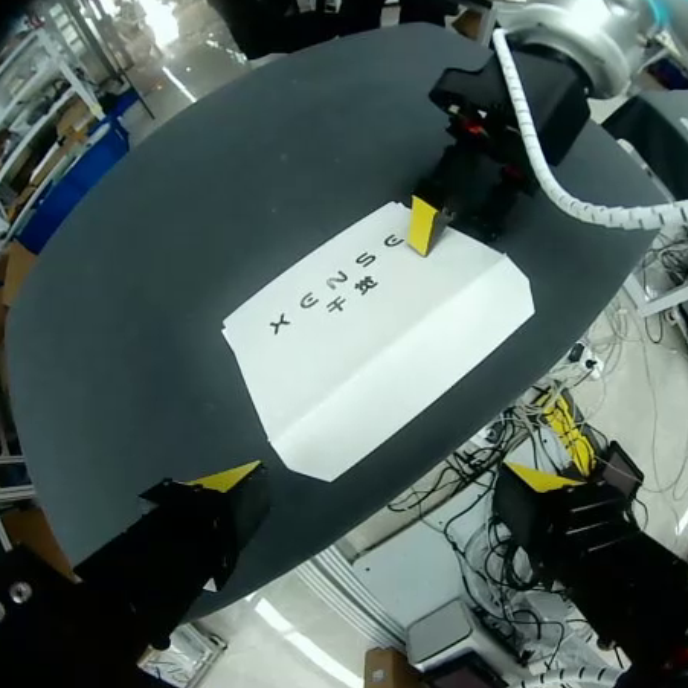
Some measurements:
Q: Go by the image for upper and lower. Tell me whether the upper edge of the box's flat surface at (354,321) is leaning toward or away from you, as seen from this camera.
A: away
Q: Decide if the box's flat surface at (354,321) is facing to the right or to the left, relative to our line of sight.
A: left
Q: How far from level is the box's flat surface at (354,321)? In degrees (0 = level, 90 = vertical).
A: 31°
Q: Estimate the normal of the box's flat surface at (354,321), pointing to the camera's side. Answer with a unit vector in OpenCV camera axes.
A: x=-0.41, y=-0.57, z=-0.71
